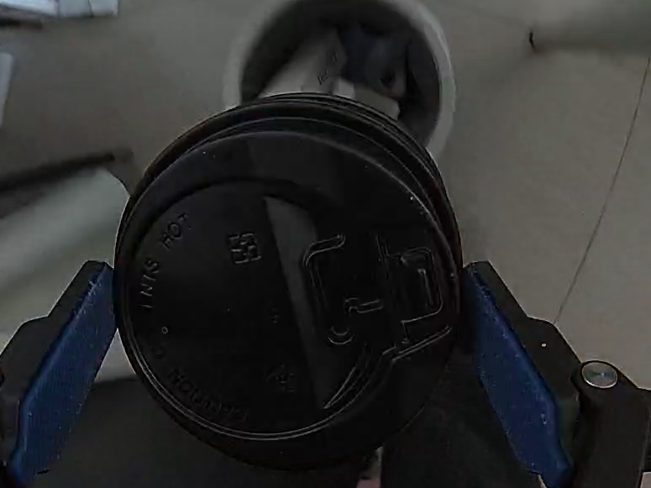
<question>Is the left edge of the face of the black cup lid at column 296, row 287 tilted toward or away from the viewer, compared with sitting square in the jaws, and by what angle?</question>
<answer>Away by 5 degrees</answer>
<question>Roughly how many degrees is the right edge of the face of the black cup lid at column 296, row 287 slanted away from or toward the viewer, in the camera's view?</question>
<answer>Toward by 4 degrees</answer>
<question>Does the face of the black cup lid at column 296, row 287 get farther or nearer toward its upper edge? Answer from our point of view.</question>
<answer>Nearer</answer>
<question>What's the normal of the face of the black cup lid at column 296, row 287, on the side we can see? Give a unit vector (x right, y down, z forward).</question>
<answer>x=-0.02, y=0.25, z=-0.97</answer>
